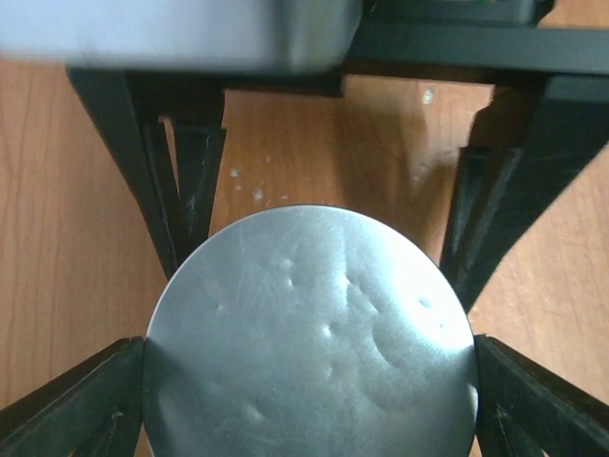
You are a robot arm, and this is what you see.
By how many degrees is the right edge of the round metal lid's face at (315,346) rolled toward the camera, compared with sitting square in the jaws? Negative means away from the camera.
3
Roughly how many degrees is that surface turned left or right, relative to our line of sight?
2 degrees left
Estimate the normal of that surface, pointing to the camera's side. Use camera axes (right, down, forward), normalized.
[-0.06, -0.23, -0.97]
